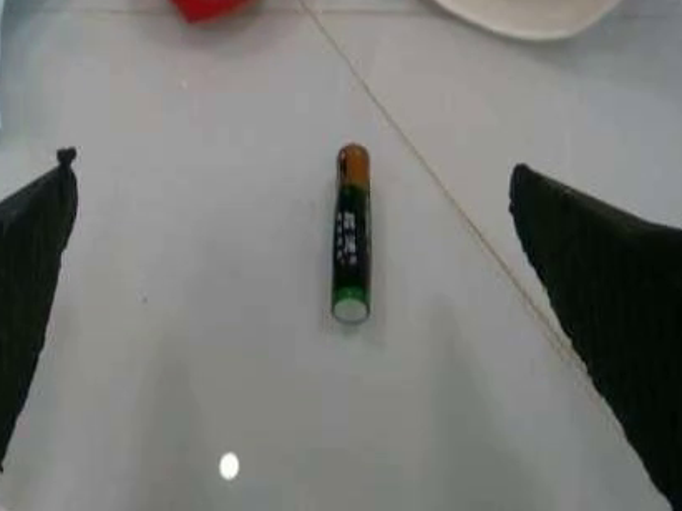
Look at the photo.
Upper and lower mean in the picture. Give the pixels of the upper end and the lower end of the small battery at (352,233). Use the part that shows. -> (354,145) and (350,323)
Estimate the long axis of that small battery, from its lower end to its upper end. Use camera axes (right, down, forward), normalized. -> (0.04, -0.79, 0.62)
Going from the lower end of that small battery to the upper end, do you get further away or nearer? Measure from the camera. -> further away
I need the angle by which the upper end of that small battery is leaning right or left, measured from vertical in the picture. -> right by 1 degree
